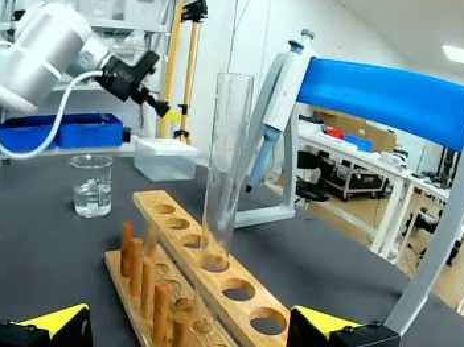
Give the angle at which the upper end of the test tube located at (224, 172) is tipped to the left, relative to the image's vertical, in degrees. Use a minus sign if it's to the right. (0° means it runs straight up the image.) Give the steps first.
Ends: upper (237, 74); lower (210, 270)
Result: -8
